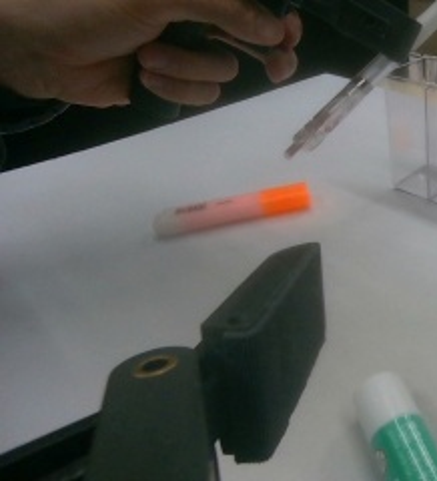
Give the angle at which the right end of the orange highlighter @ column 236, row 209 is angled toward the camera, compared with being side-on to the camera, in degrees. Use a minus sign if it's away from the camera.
6
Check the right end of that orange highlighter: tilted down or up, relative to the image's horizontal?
up
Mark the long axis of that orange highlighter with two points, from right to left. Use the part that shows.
column 309, row 194 and column 153, row 226
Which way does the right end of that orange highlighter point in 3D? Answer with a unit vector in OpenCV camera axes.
(0.96, -0.23, -0.16)
